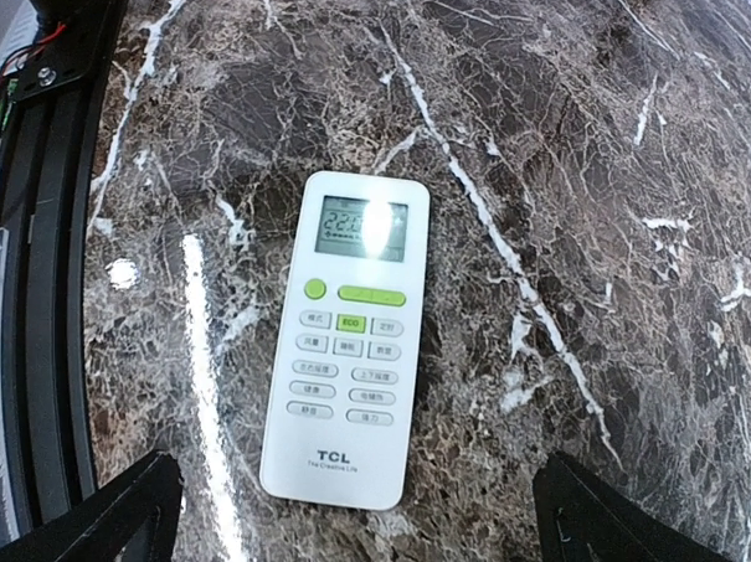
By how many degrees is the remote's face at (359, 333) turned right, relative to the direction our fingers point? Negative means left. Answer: 2
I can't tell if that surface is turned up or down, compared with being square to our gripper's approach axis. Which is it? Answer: up
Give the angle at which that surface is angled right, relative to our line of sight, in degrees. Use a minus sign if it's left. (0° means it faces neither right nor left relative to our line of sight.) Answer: 1
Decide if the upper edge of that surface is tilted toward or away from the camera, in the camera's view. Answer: away
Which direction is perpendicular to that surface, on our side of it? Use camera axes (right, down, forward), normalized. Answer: (0.05, -0.27, -0.96)
